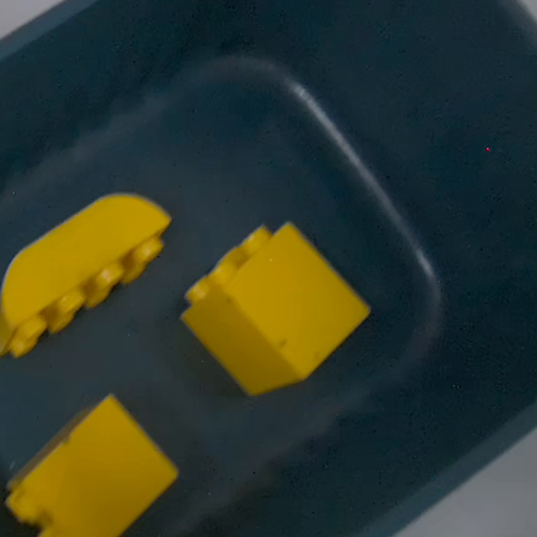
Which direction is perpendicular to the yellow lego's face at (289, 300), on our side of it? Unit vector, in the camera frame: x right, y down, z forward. [0.47, -0.33, -0.82]
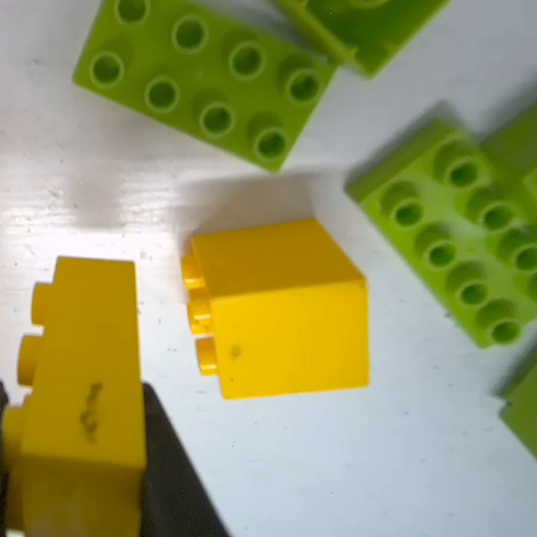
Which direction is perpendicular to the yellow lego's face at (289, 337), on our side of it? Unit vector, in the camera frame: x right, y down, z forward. [0.29, 0.50, -0.81]
